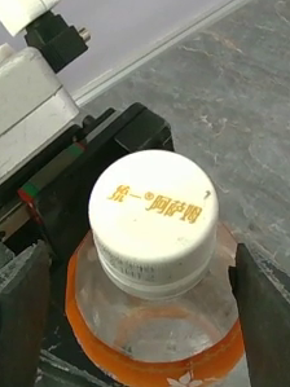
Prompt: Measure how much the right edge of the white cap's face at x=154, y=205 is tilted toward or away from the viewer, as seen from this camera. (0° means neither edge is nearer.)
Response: 5° toward.

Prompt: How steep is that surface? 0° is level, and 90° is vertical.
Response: 7°.

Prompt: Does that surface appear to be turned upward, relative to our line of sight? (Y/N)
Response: Y

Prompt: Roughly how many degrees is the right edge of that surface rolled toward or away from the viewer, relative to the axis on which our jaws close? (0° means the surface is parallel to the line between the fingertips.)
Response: 5° toward.

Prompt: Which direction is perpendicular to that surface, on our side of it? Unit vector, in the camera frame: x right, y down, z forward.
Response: [-0.09, -0.45, -0.89]

